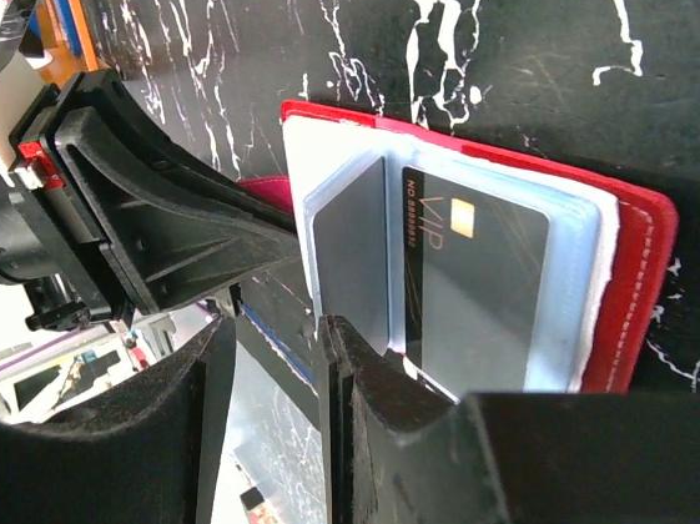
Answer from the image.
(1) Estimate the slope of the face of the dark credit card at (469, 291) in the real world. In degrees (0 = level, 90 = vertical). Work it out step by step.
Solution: Normal (right, down, forward): (-0.82, 0.31, -0.48)
Up: (-0.79, 0.37, -0.48)
Result: 4°
